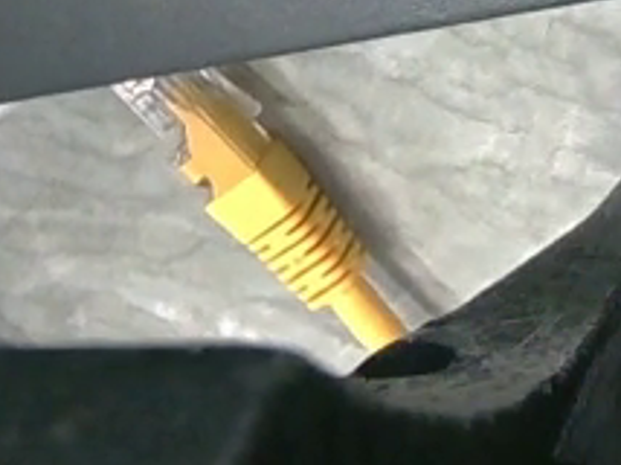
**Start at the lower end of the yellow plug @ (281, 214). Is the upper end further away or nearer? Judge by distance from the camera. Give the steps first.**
Ends: upper (168, 79); lower (391, 344)
Axis, lower to upper (right, down, forward): x=-0.58, y=-0.73, z=-0.36
Result: nearer

